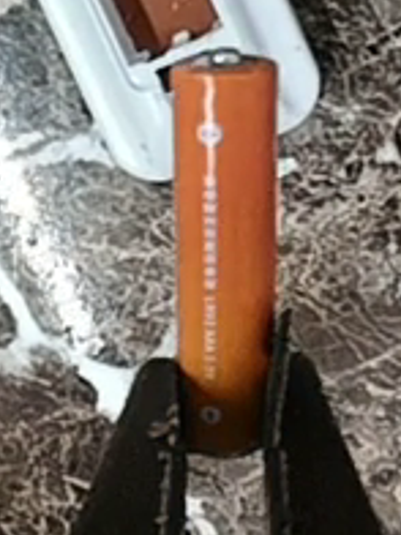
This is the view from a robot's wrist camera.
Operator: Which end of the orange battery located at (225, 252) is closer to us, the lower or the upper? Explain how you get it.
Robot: Ends: lower (223, 454); upper (227, 50)
Axis, upper to lower (right, down, forward): x=0.00, y=0.94, z=0.34
Result: Upper
